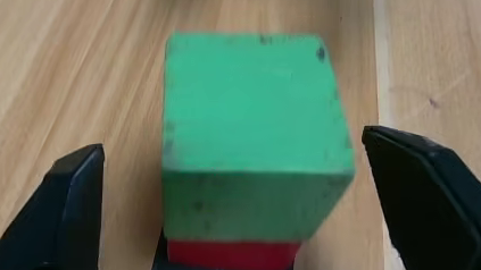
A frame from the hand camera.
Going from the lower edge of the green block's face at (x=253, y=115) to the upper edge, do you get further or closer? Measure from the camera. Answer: further
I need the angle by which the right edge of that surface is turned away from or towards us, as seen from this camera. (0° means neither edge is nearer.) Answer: 10° away from us
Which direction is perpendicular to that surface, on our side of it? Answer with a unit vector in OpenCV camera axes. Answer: x=0.12, y=-0.56, z=-0.82
